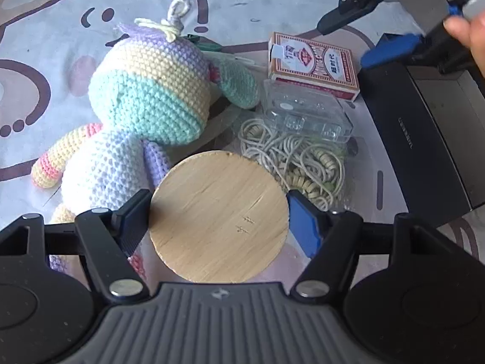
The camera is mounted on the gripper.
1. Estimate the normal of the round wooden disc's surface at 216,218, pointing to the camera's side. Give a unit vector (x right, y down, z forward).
[0.10, 0.15, -0.98]
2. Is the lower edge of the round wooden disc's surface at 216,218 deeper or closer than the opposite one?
deeper
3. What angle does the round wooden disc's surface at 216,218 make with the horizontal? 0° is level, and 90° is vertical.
30 deg
